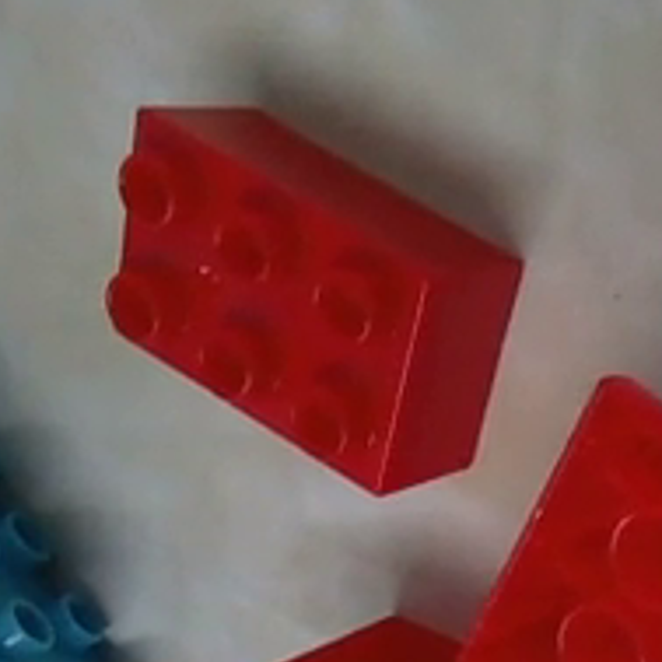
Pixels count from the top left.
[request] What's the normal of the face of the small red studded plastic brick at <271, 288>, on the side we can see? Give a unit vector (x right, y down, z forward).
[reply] [-0.69, 0.14, -0.71]
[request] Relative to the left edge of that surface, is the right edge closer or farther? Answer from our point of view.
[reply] closer
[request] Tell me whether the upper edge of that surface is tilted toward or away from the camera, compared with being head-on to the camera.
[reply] toward
